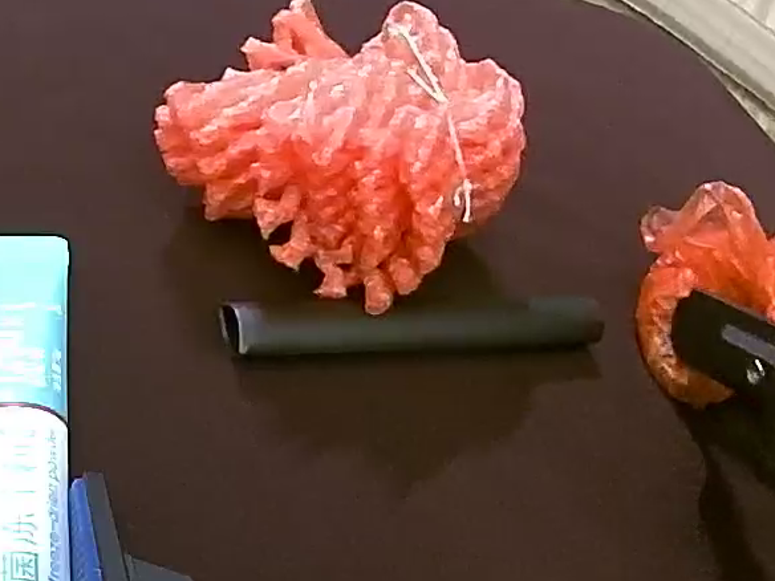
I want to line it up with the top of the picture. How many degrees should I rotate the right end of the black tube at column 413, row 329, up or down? Turn it down by 2°
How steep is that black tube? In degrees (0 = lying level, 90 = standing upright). 0°
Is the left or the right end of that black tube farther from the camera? Right
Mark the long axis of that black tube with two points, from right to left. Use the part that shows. column 603, row 323 and column 221, row 334
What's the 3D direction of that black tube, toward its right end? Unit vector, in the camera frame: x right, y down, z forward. [0.86, -0.01, 0.51]
